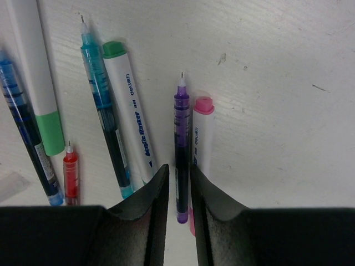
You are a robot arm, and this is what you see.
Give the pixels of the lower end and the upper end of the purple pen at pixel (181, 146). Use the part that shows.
(182, 223) and (181, 72)
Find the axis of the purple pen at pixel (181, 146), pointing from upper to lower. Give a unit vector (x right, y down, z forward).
[0.01, 0.88, 0.47]
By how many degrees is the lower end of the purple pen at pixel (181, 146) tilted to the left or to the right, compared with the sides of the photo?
0 degrees.
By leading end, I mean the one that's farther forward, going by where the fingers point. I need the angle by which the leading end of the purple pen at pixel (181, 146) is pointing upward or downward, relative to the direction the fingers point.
68 degrees upward.
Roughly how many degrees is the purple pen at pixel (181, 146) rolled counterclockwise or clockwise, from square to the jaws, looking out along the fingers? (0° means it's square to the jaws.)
0 degrees.
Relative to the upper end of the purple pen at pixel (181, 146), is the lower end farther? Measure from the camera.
Yes.
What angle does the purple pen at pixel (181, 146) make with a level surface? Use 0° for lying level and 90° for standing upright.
2 degrees.
